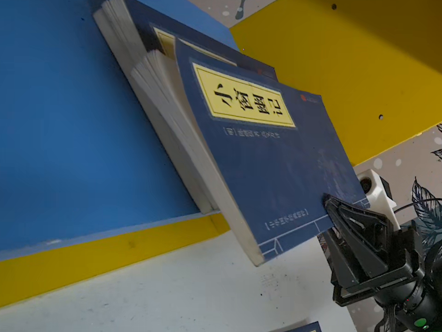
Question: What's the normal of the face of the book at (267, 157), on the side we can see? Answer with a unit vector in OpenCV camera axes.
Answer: x=0.61, y=-0.47, z=-0.64

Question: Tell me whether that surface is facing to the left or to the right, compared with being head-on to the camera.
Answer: right

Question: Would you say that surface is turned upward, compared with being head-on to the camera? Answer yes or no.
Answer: yes

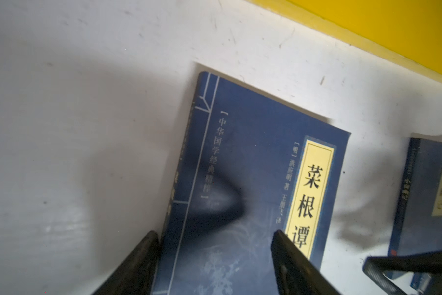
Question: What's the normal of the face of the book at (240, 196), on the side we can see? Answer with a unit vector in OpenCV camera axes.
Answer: x=0.40, y=0.12, z=-0.91

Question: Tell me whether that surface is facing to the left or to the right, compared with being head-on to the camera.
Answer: right

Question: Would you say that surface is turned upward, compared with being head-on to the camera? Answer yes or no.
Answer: no

